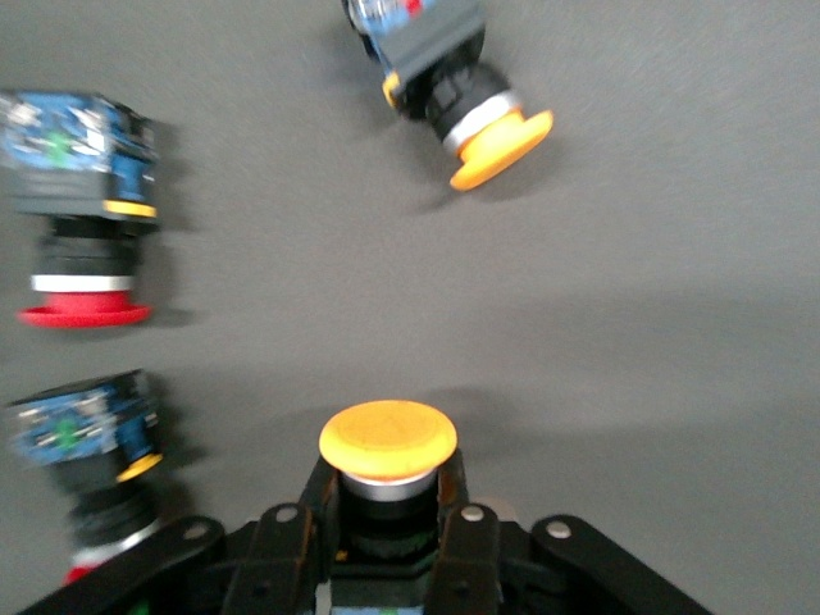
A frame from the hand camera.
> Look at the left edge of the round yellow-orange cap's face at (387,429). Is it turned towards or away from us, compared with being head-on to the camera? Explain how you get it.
Normal (right, down, forward): [-0.08, -0.94, -0.32]
Result: Away from us
